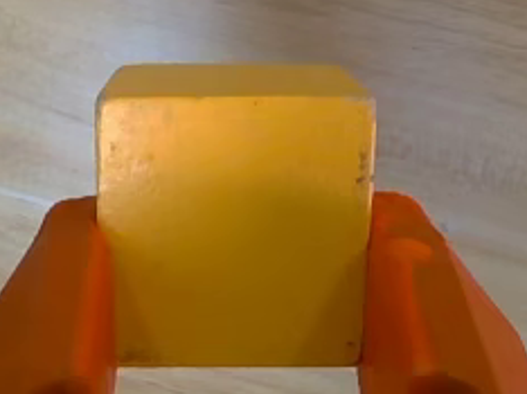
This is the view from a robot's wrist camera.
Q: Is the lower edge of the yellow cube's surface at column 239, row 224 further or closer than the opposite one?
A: Further.
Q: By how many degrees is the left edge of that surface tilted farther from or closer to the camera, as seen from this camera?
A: 0 degrees.
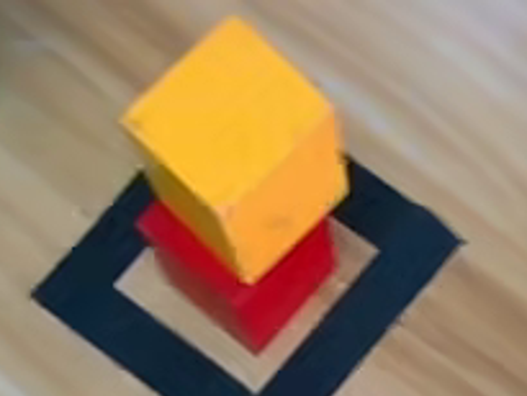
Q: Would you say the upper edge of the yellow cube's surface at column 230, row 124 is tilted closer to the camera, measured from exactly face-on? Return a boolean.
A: False
